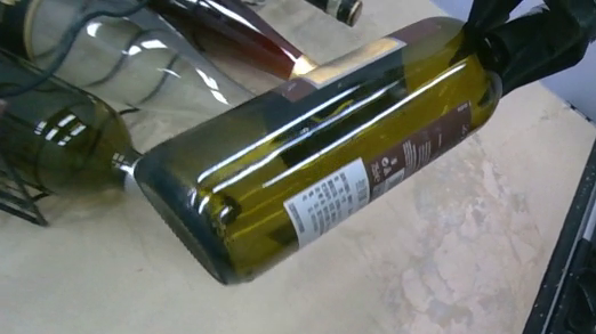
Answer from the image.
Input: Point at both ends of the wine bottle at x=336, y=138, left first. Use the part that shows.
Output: x=178, y=236 and x=484, y=47
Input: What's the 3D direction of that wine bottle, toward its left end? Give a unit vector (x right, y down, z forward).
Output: (-0.79, 0.53, -0.31)
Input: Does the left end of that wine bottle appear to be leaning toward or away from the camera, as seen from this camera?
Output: Toward
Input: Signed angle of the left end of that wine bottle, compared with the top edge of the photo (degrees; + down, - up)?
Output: 32
